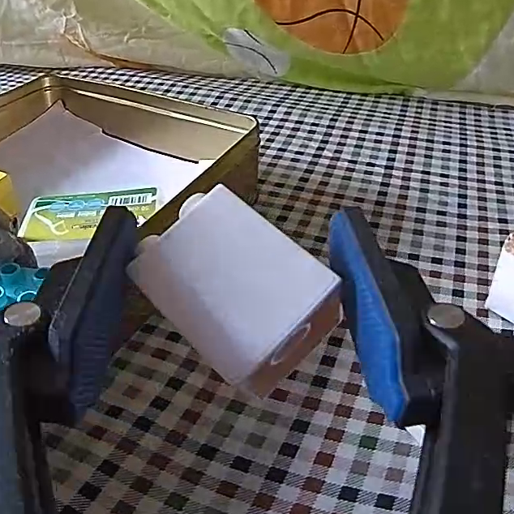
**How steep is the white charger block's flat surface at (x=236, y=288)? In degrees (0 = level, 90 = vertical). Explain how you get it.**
Normal (right, down, forward): [-0.16, -0.36, -0.92]
Up: [0.00, -0.76, -0.65]
Result: 30 deg

